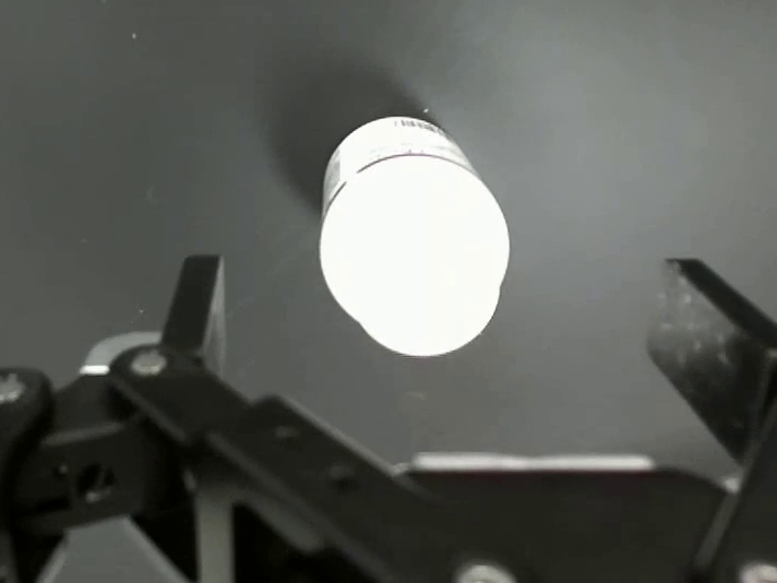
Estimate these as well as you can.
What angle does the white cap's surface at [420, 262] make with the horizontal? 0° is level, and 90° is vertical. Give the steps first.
Normal (right, down, forward): x=0.02, y=0.24, z=-0.97
Up: x=0.06, y=0.41, z=-0.91
Result: 10°
